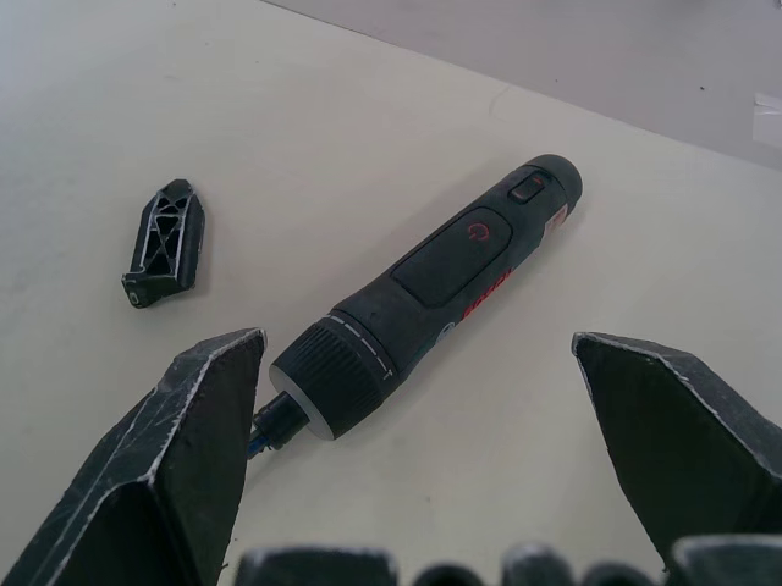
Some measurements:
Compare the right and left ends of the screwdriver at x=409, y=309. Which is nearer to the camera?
Left.

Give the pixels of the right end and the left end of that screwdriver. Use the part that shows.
x=571, y=164 and x=247, y=453

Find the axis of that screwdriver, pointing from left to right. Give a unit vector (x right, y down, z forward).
(0.68, -0.58, 0.45)

